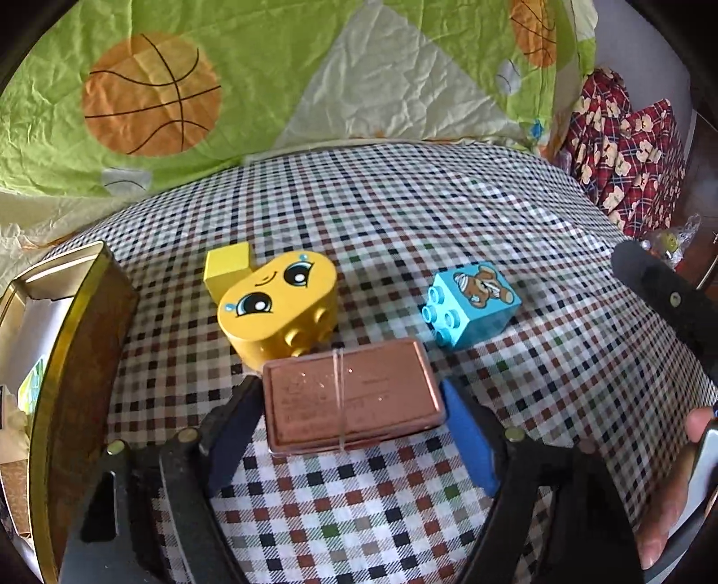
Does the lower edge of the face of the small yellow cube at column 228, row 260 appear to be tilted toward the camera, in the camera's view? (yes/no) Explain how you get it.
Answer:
Normal (right, down, forward): [0.02, -0.65, -0.76]
Result: yes
